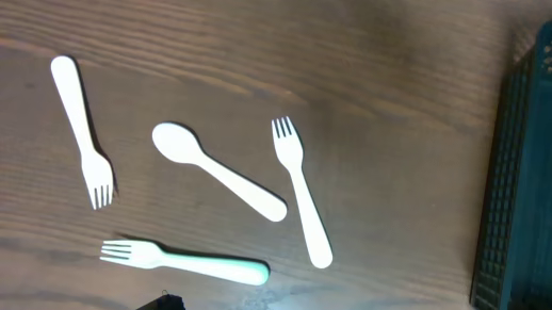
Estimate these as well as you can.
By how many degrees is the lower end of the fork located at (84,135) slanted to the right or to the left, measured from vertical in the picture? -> to the right by 18°
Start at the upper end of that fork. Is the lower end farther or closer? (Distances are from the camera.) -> closer
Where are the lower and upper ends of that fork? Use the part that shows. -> (107,206) and (58,55)
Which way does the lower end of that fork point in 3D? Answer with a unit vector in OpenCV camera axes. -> [0.30, 0.94, -0.17]
